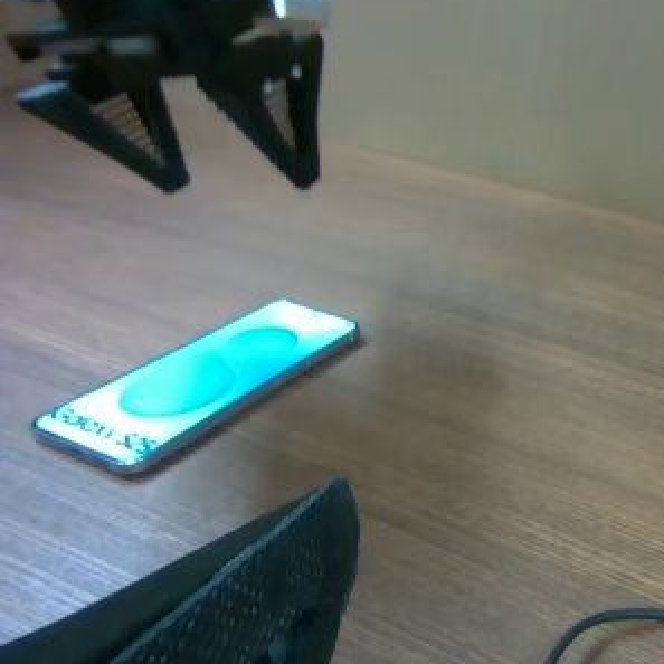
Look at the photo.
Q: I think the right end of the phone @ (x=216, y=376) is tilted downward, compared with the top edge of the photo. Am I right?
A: no
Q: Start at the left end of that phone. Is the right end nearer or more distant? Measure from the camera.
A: more distant
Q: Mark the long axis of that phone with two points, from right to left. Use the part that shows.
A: (x=344, y=304) and (x=57, y=464)
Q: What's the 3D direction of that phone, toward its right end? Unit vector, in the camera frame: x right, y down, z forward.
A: (0.68, -0.44, 0.58)
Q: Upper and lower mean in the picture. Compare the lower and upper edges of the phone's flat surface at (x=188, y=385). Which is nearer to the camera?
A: lower
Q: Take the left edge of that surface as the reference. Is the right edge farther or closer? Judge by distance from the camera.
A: closer
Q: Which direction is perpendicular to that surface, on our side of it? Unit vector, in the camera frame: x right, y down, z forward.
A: (-0.10, -0.85, -0.52)
